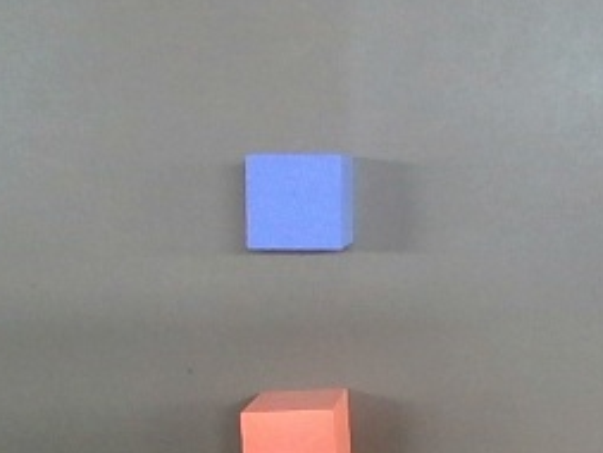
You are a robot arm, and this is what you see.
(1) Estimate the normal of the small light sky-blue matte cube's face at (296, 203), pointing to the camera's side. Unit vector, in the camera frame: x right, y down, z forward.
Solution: [-0.20, 0.10, -0.97]
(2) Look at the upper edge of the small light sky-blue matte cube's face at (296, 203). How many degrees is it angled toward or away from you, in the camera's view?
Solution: 5 degrees toward me
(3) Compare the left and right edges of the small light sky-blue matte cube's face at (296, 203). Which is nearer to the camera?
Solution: the right edge
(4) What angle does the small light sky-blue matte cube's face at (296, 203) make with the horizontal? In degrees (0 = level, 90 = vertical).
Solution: 2 degrees
